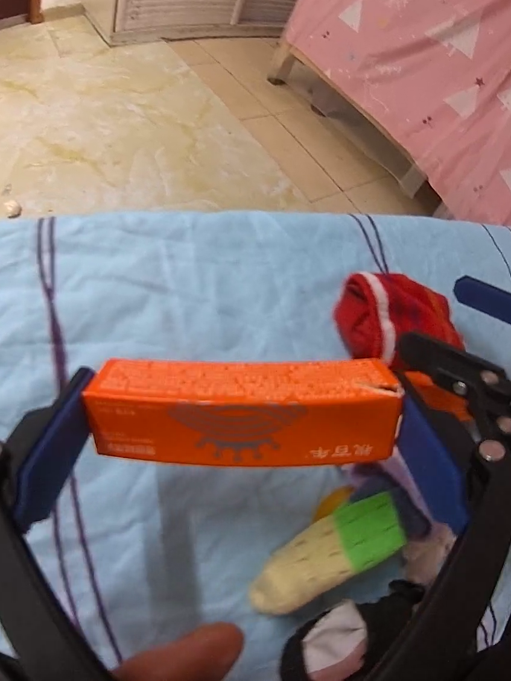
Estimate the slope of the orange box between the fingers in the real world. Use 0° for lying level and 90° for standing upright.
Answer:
17 degrees
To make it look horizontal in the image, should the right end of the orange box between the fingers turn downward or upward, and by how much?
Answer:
0 degrees
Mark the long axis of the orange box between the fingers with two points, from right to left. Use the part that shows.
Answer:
(402, 406) and (81, 407)
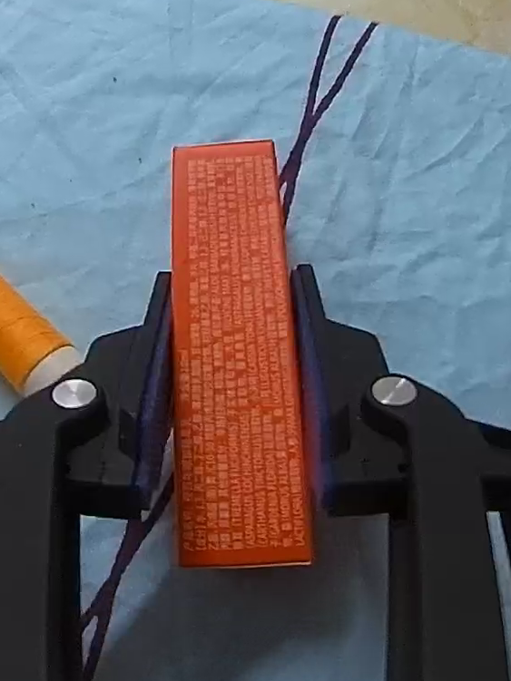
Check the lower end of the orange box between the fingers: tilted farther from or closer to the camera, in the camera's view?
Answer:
closer to the camera
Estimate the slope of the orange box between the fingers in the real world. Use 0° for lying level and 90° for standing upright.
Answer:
0 degrees
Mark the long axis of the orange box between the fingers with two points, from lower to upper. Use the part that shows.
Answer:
(248, 568) and (223, 143)
